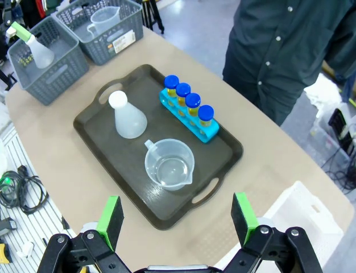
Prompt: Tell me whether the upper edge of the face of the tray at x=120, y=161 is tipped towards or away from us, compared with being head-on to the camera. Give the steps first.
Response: Normal (right, down, forward): x=-0.03, y=-0.36, z=-0.93
Result: Away from us

